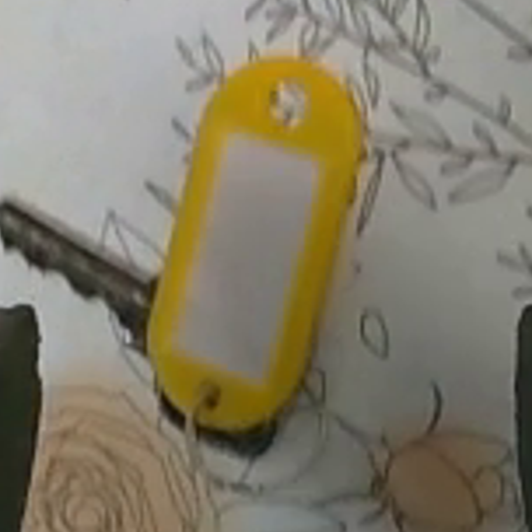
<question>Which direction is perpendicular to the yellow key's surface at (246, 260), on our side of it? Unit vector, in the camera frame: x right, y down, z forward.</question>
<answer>x=-0.37, y=0.05, z=-0.93</answer>
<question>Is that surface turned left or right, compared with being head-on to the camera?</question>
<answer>Left</answer>
